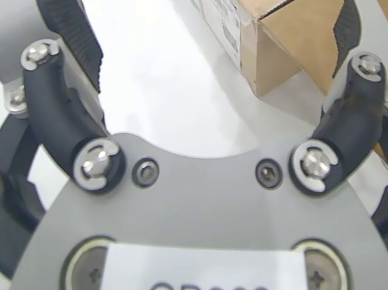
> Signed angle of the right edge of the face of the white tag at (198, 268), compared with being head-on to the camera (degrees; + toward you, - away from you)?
5
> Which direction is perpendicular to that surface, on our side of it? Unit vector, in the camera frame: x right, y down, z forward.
(-0.09, -0.11, -0.99)
